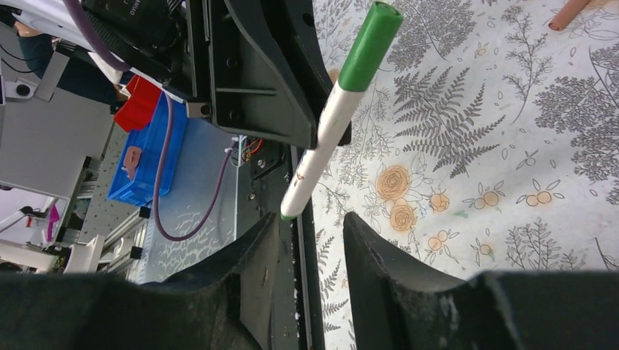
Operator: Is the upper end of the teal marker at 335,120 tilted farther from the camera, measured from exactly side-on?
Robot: No.
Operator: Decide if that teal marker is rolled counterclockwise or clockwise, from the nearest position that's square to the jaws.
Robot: CW.
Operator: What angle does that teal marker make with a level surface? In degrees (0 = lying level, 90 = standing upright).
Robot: 27 deg.
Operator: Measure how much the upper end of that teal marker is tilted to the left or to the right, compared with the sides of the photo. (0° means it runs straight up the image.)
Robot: Right by 26 deg.
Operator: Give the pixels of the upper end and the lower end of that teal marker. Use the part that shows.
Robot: 390,5 and 286,220
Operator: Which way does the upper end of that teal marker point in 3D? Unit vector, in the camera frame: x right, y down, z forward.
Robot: (0.32, -0.66, -0.68)
